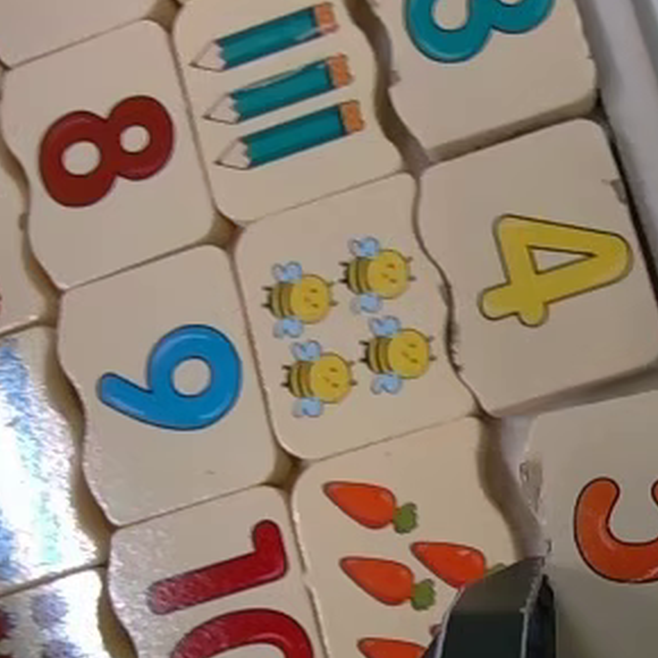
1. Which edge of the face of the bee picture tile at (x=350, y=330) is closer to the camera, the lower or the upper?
Lower
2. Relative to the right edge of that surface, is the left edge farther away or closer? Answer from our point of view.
Farther away
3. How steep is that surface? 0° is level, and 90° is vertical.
1 deg
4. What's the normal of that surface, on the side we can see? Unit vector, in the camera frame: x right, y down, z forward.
(-0.35, -0.25, -0.90)
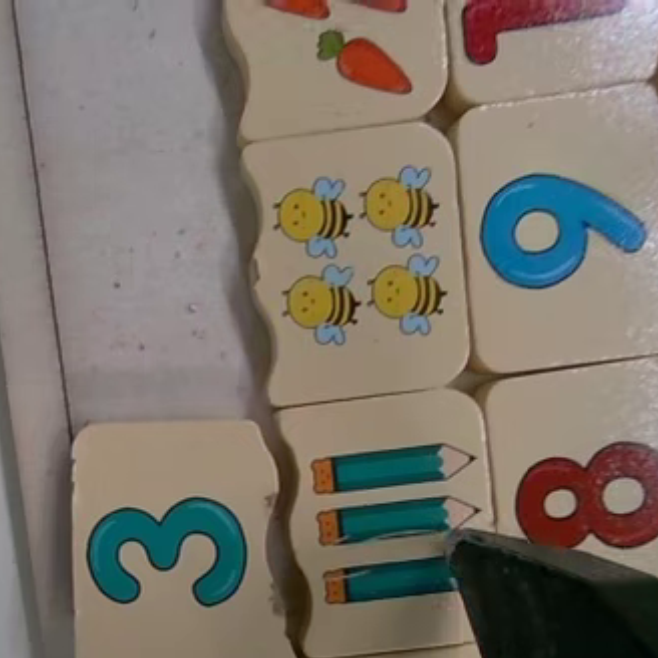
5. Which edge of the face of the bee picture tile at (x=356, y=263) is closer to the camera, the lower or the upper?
Lower
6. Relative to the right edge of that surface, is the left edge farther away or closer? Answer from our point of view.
Closer
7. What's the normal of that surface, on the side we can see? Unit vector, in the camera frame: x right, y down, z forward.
(0.21, -0.10, -0.97)
